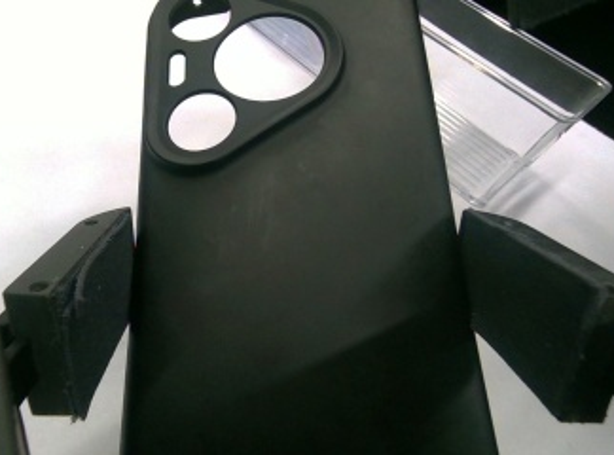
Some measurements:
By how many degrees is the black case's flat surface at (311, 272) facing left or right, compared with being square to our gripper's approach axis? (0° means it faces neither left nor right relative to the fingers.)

6° left

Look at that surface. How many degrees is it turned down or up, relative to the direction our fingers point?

33° up

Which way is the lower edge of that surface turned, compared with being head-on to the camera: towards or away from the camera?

Towards the camera

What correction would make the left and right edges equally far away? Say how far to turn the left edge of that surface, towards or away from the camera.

Turn it 3° away from the camera

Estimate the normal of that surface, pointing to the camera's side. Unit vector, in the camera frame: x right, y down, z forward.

x=0.04, y=-0.27, z=-0.96

